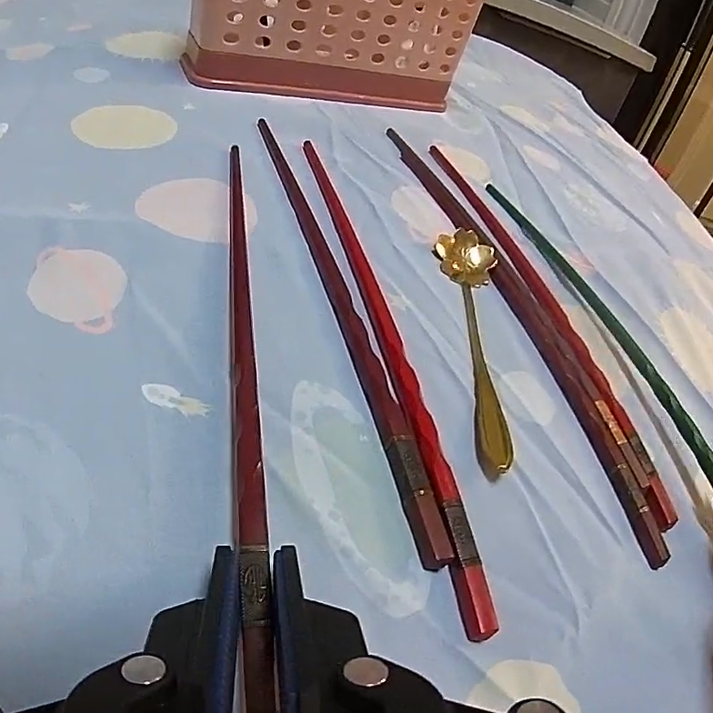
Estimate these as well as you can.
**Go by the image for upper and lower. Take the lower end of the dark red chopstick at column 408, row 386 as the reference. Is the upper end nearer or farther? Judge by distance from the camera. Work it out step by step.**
Ends: upper column 305, row 141; lower column 488, row 638
Axis, lower to upper (right, down, forward): [-0.25, -0.76, 0.60]
Result: Farther

